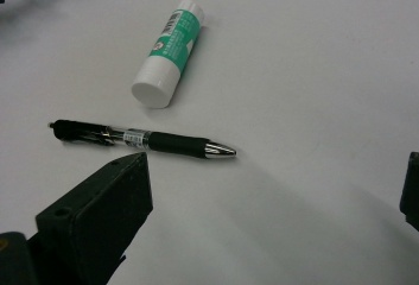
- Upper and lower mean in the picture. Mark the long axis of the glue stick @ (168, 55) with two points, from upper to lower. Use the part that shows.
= (194, 3) and (144, 104)
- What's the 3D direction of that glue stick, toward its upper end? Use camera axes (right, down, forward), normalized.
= [0.26, -0.85, 0.46]
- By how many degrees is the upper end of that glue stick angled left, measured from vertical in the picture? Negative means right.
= -27
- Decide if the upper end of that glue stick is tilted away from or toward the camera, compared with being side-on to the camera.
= Away from the camera
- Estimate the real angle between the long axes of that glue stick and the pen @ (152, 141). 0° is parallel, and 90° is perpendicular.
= 85 deg
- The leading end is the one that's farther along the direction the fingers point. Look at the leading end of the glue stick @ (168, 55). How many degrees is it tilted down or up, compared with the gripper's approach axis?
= Up by 42 deg
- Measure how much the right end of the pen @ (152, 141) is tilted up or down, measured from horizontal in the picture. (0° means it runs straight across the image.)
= Down by 7 deg
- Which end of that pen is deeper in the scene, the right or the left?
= The left end
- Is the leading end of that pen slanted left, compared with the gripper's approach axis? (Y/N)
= Y
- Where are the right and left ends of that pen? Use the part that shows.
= (236, 151) and (48, 127)
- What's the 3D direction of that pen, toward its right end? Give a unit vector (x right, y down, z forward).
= [0.88, 0.11, -0.46]
